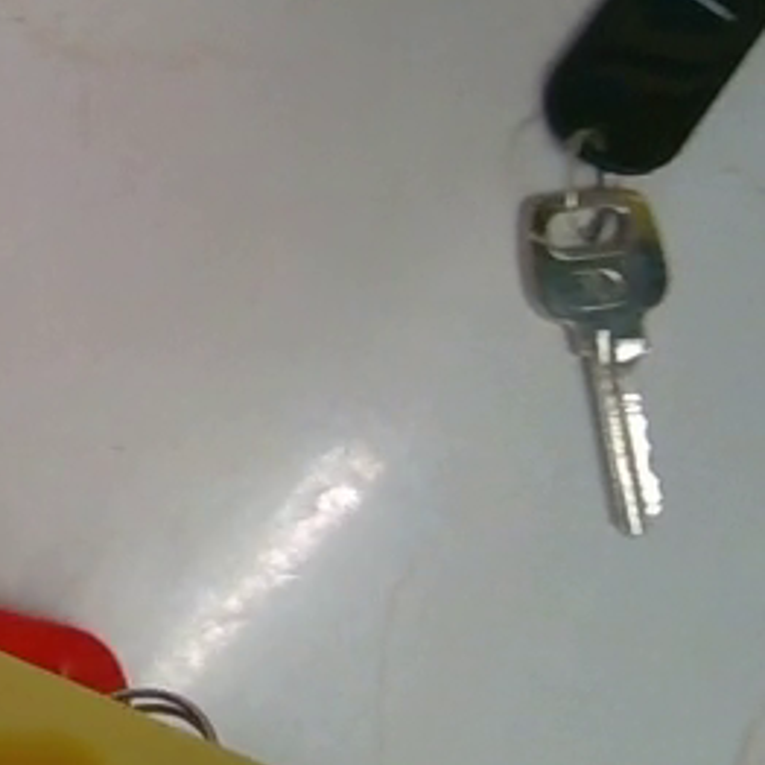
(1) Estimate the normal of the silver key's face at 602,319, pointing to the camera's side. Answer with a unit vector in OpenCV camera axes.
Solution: x=0.59, y=0.01, z=-0.80
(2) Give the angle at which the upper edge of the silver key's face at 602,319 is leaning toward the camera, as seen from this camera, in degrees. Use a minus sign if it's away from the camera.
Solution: -4
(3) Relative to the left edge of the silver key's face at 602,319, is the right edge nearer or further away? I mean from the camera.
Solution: Further away.
